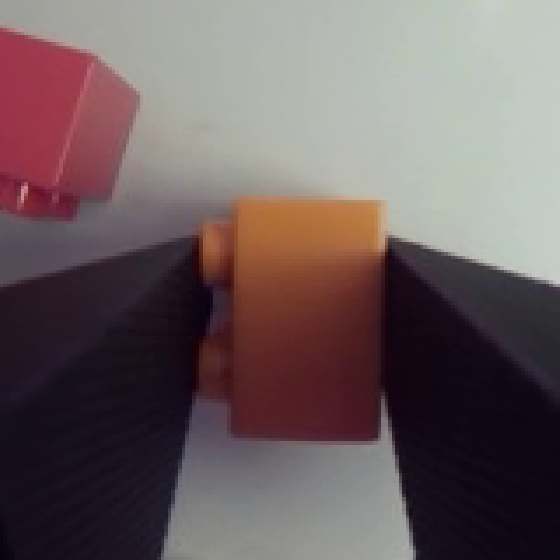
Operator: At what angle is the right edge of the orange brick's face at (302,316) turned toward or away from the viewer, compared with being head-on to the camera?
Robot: 0°
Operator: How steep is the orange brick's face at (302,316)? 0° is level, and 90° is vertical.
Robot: 6°
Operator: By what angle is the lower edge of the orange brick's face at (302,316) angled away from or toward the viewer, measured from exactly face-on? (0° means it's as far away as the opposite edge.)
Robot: 12° away from the viewer
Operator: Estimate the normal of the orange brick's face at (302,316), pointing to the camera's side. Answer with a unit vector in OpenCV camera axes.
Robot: (-0.03, 0.17, -0.99)
